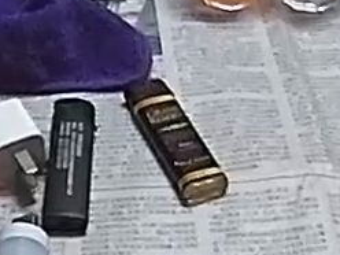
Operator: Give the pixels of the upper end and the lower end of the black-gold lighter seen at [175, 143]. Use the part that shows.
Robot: [136, 83] and [213, 203]
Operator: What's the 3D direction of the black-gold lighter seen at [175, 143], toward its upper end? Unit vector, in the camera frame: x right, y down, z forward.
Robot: [-0.41, -0.63, 0.66]
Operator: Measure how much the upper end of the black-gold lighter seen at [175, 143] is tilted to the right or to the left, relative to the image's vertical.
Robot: Left by 33°.
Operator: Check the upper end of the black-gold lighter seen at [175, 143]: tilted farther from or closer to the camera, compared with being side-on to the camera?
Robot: Farther.
